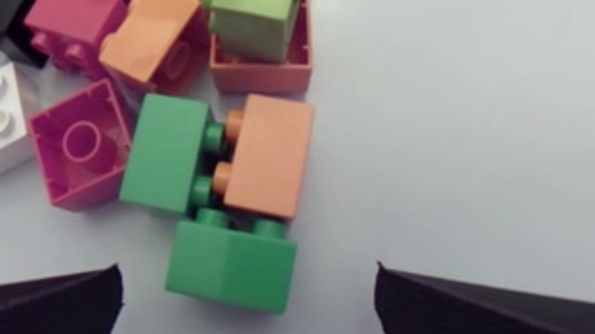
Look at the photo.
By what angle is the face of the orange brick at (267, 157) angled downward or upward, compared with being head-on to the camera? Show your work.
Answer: Normal (right, down, forward): (0.08, -0.24, -0.97)
Result: 15 deg upward
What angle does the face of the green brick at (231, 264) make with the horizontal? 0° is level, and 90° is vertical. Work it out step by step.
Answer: Normal (right, down, forward): (0.06, -0.22, -0.97)
Up: (0.06, -0.22, -0.97)
Result: 0 deg
